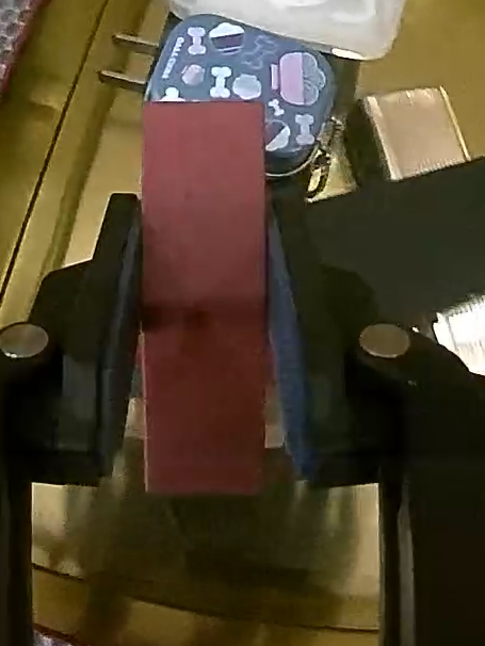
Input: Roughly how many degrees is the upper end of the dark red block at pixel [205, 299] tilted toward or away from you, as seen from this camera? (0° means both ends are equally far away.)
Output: 7 degrees toward me
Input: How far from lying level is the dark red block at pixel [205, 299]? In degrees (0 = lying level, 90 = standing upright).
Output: 20 degrees
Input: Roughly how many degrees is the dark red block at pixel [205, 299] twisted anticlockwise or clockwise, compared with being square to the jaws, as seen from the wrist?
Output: 2 degrees anticlockwise
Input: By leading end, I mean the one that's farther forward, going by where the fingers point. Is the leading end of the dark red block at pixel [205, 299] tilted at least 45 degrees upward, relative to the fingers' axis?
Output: yes
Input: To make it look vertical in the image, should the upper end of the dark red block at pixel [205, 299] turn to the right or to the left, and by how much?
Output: turn it 2 degrees to the right
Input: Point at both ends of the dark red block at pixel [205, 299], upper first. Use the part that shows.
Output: [199, 101] and [210, 494]
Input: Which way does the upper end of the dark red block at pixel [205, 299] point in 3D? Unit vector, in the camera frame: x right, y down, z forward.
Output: x=-0.03, y=-0.99, z=-0.16
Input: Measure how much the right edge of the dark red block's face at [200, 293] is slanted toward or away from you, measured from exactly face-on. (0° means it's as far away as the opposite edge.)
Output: 0 degrees
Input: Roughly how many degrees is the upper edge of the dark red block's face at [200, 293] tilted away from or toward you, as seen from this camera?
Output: 6 degrees toward me
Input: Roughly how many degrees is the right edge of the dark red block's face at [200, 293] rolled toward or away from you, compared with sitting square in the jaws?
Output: 0 degrees
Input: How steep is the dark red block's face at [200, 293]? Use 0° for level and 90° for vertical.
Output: 20 degrees
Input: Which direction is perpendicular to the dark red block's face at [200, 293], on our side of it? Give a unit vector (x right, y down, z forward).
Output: x=0.07, y=0.15, z=-0.99
